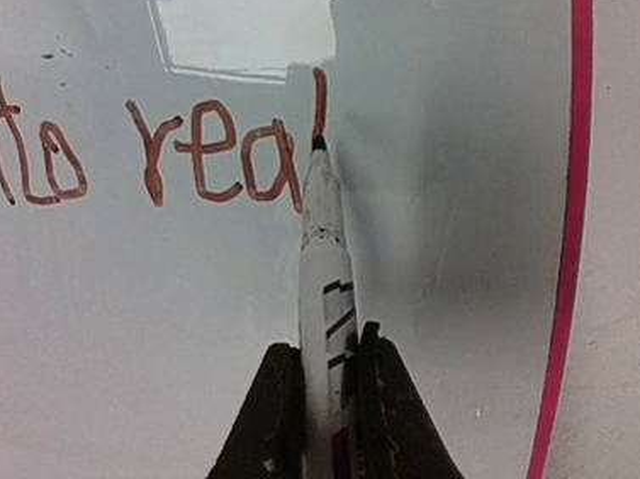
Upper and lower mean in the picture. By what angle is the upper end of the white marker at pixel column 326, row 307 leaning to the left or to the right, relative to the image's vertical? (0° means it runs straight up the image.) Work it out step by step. Ends: upper column 323, row 136; lower column 331, row 478
Result: to the left by 1 degree
